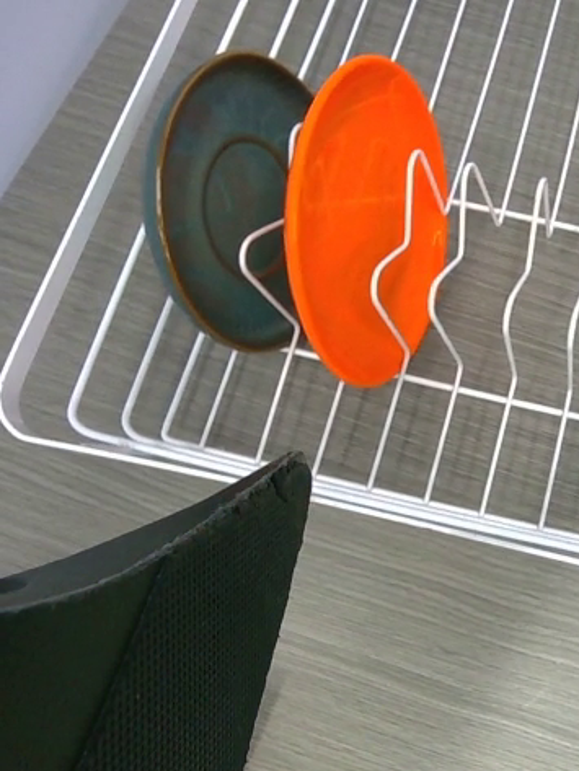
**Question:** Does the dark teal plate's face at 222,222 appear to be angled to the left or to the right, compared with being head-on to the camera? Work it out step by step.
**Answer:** Normal (right, down, forward): [0.77, 0.06, -0.64]
Result: right

